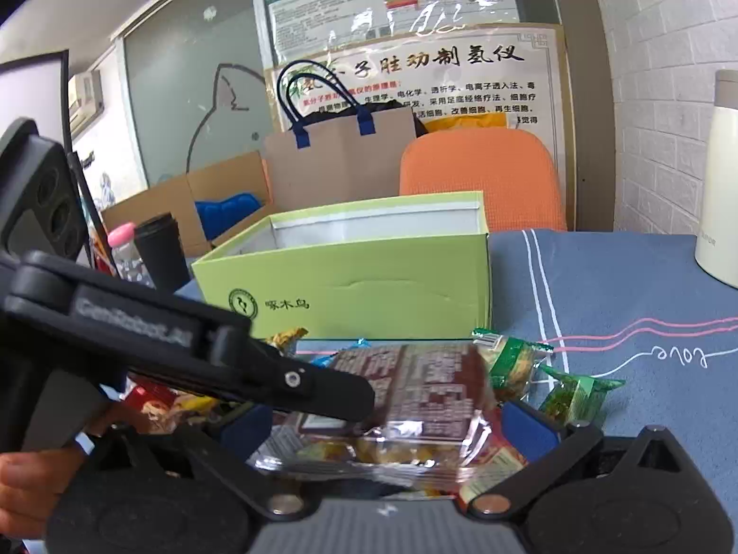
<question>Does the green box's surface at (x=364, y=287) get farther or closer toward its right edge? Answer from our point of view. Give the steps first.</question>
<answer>Normal (right, down, forward): x=-0.28, y=0.43, z=-0.86
Result: closer</answer>
